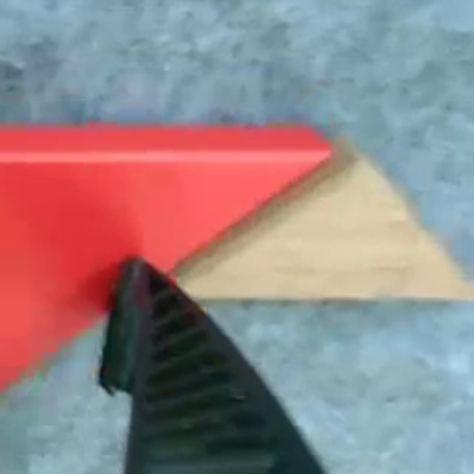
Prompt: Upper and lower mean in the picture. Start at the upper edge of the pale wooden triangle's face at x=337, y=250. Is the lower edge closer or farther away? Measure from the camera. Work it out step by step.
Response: Normal (right, down, forward): (0.30, 0.59, -0.75)
Result: farther away

